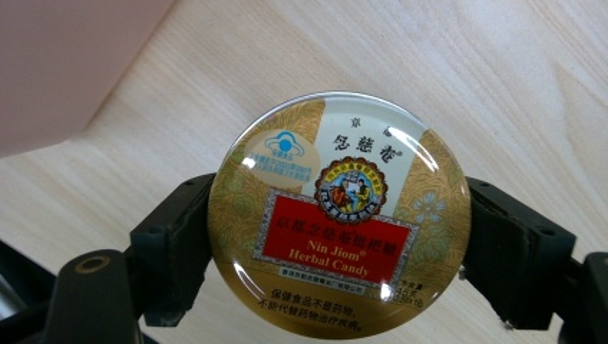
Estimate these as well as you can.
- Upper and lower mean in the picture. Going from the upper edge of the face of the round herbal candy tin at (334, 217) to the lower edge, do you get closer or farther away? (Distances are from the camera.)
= Farther away
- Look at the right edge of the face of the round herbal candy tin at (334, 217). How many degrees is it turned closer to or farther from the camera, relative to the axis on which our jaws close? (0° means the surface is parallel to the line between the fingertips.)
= 1 deg closer
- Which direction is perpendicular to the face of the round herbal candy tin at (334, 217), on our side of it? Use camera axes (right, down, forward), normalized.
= x=-0.02, y=0.22, z=-0.98
